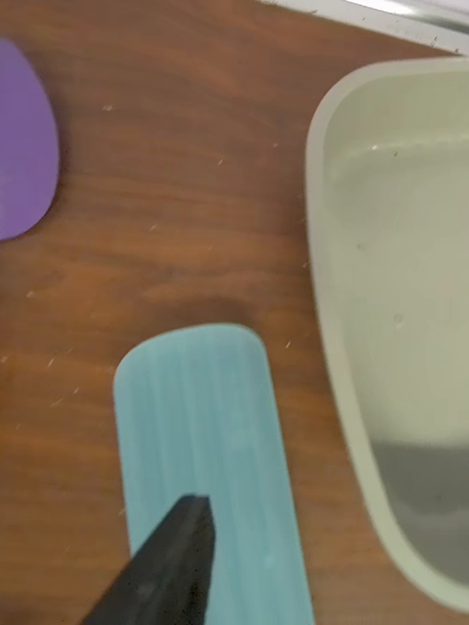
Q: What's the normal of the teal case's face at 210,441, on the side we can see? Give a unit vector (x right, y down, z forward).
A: [0.04, -0.09, -0.99]
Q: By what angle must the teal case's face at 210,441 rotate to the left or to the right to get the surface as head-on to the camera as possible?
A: 0°
